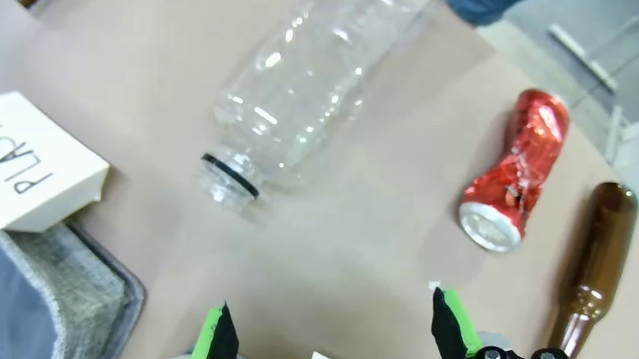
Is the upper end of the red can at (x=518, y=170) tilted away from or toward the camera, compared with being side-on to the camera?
away
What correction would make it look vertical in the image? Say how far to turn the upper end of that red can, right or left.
turn it left by 27°
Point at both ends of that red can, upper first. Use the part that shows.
(x=553, y=95) and (x=477, y=243)
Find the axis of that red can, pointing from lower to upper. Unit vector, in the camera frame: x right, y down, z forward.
x=0.58, y=-0.79, z=0.18
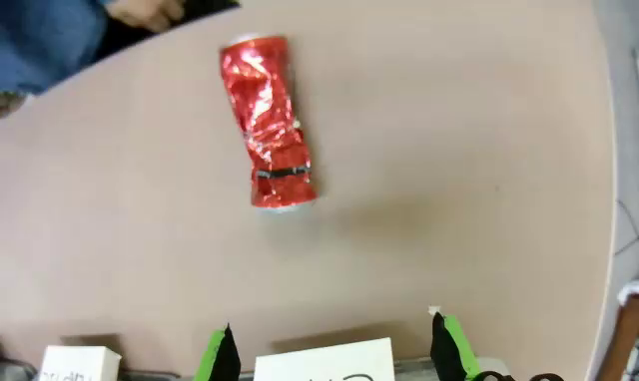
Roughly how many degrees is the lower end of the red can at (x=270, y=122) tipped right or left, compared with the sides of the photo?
right by 13°
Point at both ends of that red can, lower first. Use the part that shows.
(x=291, y=206) and (x=251, y=38)
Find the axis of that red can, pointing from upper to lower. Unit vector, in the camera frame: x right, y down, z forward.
x=0.22, y=0.96, z=0.17
